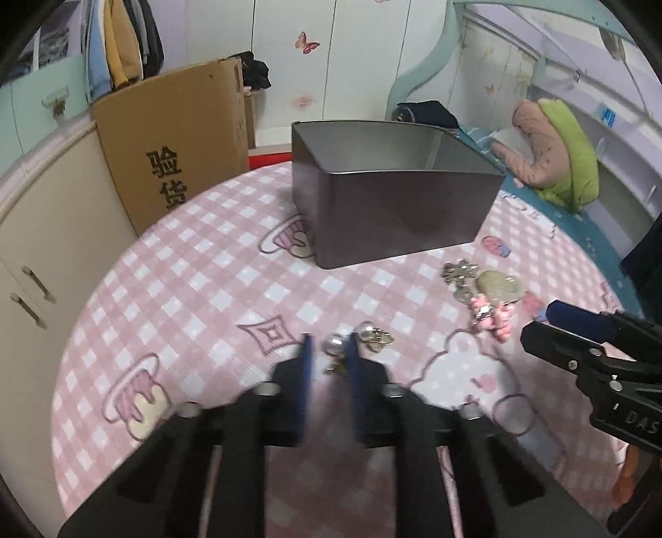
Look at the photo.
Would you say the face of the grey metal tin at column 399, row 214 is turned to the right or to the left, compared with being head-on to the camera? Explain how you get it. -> Normal (right, down, forward): [0.29, 0.73, -0.62]
Result: Right.
